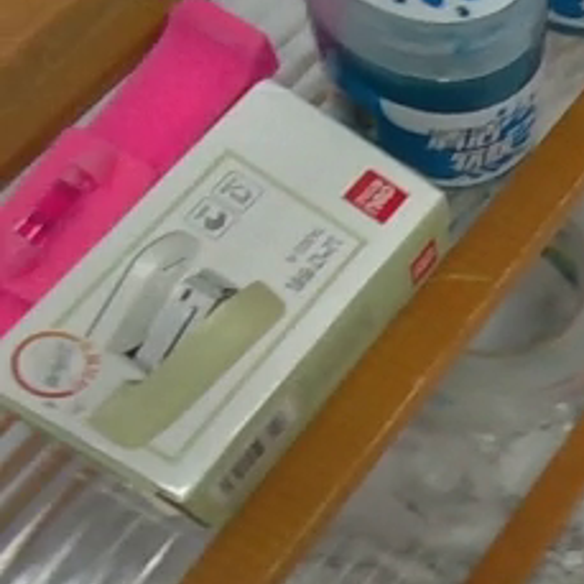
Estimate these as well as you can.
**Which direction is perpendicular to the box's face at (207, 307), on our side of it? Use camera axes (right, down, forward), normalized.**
(-0.09, -0.43, -0.90)

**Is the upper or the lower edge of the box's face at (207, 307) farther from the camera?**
The upper edge.

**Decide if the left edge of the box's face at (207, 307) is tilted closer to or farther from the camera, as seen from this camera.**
Farther from the camera.

